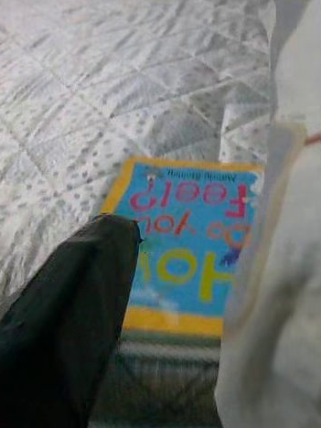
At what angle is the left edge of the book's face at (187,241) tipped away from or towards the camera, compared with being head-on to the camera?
Away from the camera by 6 degrees
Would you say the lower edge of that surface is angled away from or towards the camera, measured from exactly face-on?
Towards the camera
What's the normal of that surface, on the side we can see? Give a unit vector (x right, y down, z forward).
[-0.12, -0.71, -0.69]
